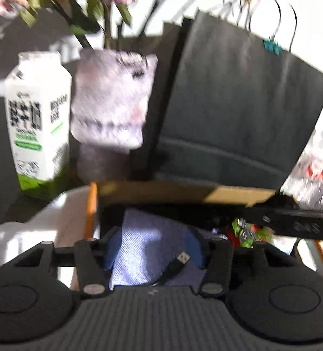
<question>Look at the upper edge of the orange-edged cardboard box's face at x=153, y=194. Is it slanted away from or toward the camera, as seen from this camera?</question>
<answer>toward</answer>
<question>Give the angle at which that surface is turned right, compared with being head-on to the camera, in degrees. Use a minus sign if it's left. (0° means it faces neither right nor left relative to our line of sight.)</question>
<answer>14</answer>
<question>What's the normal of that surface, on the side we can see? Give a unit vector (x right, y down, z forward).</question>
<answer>(0.22, 0.54, -0.82)</answer>
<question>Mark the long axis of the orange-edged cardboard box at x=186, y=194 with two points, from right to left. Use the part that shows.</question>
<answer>x=275, y=196 and x=97, y=190</answer>
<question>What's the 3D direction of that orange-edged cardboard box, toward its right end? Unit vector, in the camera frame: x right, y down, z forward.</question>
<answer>(0.96, 0.06, 0.26)</answer>
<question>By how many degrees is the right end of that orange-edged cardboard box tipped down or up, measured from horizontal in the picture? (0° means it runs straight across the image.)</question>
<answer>down by 2 deg</answer>
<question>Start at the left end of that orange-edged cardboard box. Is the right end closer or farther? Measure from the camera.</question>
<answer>farther</answer>
